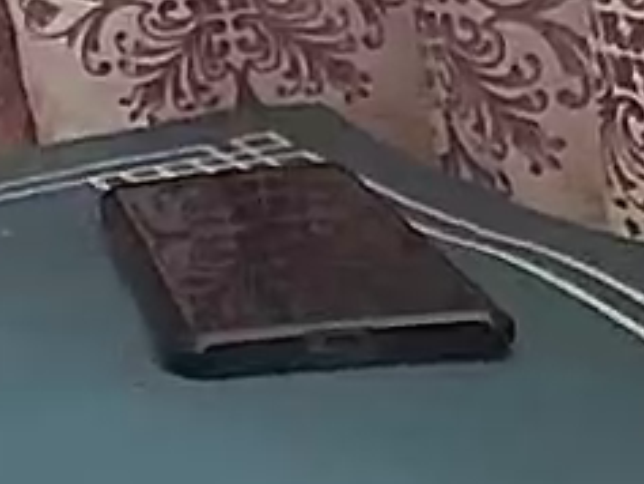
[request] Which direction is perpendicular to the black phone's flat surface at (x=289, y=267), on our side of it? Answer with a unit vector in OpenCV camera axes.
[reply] x=-0.08, y=-0.96, z=-0.27
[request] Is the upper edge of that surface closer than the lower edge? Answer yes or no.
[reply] no
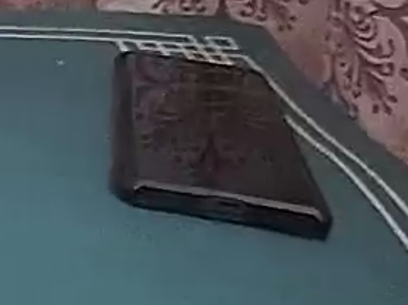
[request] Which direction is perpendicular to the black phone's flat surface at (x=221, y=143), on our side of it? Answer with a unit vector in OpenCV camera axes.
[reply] x=0.14, y=-0.92, z=-0.37
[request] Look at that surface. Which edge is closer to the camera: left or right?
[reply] left
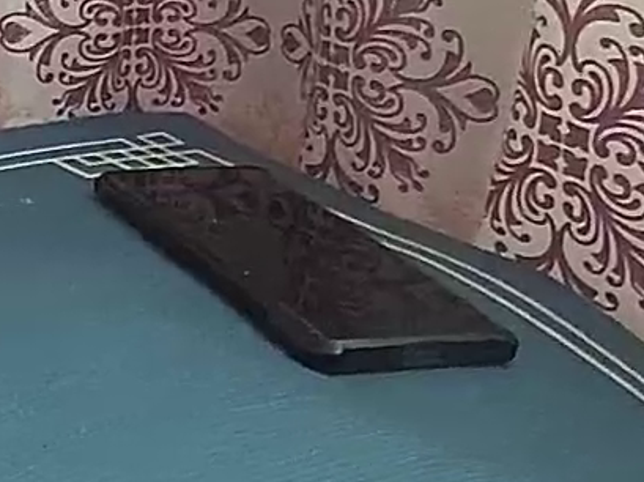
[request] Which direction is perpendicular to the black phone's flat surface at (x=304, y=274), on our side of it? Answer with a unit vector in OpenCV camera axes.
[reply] x=0.16, y=-0.93, z=-0.33
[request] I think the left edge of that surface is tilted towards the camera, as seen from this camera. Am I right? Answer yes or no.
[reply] yes
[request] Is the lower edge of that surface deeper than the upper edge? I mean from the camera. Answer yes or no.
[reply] no
